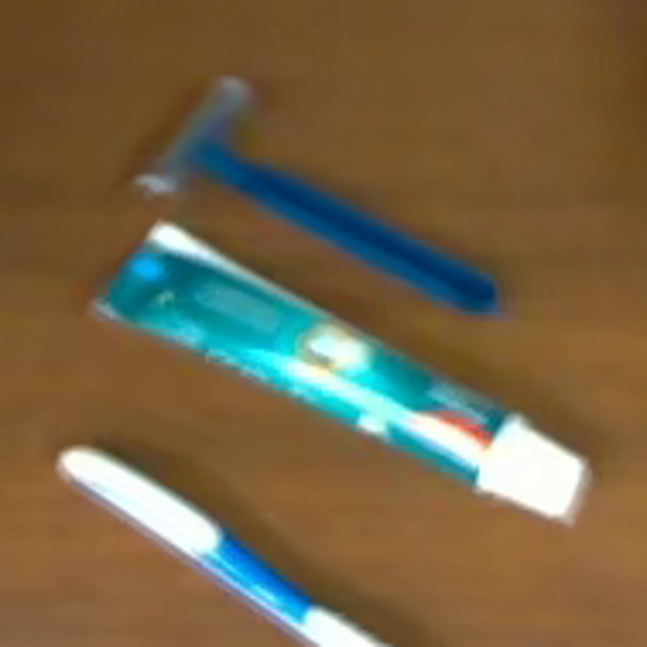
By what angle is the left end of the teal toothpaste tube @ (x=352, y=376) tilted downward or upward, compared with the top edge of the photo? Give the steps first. Ends: left (x=125, y=255); right (x=581, y=498)
Result: upward by 28 deg
